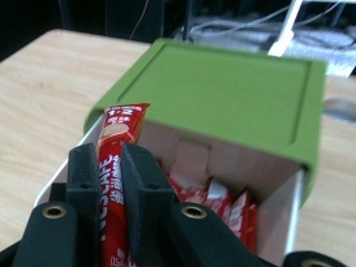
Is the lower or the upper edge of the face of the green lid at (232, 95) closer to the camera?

lower

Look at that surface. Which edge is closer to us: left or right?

left

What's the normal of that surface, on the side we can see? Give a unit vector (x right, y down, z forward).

(0.09, -0.77, -0.63)

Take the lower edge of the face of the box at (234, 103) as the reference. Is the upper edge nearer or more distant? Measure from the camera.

more distant

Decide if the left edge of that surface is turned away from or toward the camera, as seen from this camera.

toward

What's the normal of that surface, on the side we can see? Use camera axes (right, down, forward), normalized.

(0.09, -0.78, -0.62)

